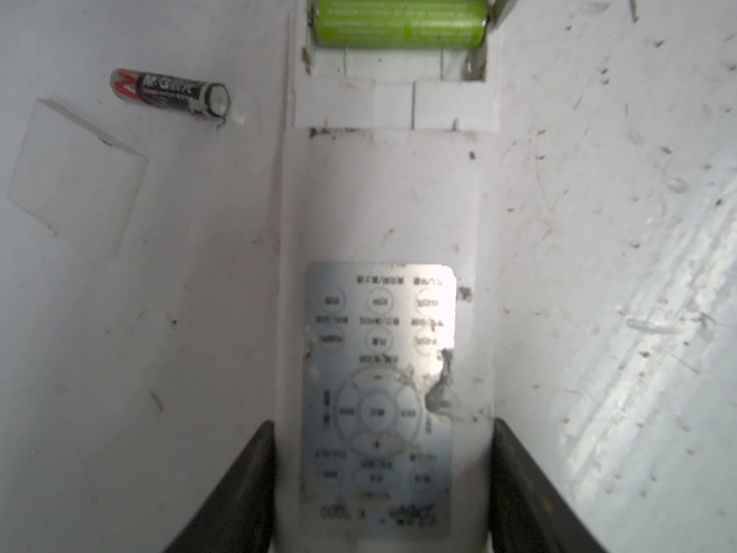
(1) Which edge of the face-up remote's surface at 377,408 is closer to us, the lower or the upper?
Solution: upper
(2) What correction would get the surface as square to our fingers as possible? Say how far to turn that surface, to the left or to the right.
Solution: turn it 3° right
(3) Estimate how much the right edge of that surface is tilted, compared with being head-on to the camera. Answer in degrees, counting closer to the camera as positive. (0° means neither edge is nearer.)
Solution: 3
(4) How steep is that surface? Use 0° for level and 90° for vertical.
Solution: 13°
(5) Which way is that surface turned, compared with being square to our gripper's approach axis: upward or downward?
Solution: up
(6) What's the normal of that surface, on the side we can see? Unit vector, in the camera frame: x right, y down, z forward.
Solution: x=-0.07, y=0.07, z=-0.99
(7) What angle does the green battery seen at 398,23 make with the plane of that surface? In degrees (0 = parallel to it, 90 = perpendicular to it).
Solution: 3°
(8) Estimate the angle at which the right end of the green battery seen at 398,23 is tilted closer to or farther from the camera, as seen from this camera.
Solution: 4° closer
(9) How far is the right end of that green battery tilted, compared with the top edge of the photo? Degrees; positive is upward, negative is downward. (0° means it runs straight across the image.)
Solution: -1
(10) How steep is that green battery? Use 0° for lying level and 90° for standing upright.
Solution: 10°
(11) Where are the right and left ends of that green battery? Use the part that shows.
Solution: 486,25 and 312,22
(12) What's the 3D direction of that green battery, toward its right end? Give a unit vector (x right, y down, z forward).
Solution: x=0.99, y=0.08, z=-0.12
